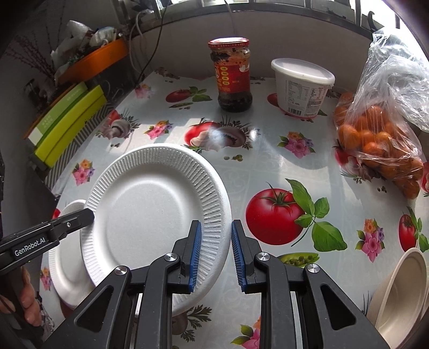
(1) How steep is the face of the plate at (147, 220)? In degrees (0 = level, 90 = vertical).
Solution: 4 degrees.
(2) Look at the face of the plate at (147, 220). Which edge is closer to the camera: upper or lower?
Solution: Lower.
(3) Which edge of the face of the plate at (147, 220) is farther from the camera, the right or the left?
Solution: Left.
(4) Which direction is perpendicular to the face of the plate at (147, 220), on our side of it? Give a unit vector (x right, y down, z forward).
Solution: [-0.18, -0.53, -0.83]
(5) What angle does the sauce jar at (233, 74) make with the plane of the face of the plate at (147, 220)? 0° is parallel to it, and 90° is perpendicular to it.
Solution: 85 degrees.
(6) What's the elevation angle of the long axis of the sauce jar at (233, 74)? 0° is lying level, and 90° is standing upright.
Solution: 88 degrees.
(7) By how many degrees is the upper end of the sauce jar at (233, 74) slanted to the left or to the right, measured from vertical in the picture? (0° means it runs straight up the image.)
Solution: 4 degrees left.
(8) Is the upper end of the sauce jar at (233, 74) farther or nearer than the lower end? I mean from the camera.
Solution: Nearer.
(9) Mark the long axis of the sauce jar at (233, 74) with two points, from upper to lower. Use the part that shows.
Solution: (230, 37) and (235, 112)
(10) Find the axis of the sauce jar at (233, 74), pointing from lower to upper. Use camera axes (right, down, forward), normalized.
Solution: [-0.12, -0.59, -0.80]
